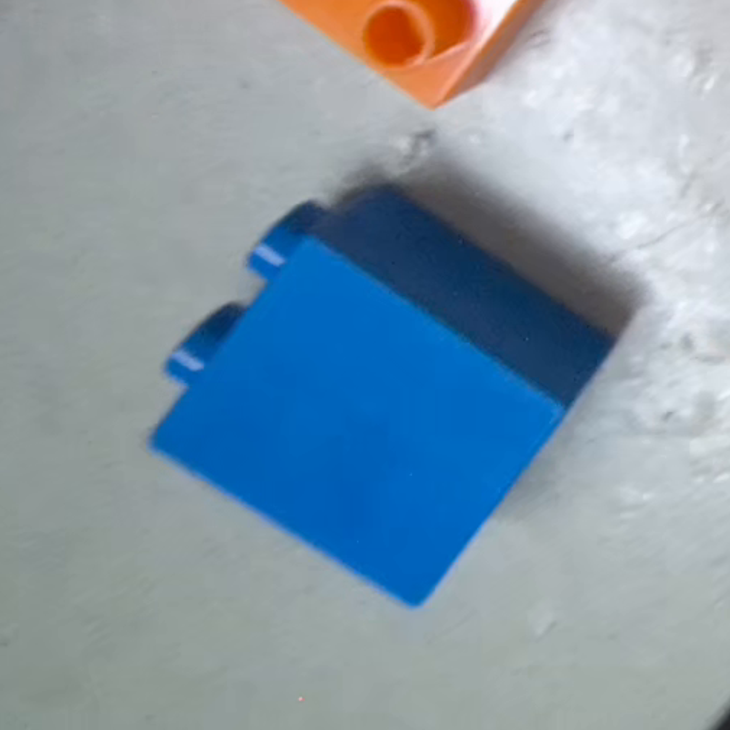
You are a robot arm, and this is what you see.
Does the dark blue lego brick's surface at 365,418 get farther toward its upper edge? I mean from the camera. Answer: Nope.
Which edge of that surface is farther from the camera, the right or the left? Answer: Left.
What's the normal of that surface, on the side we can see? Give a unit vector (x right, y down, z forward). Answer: x=-0.44, y=0.42, z=-0.79
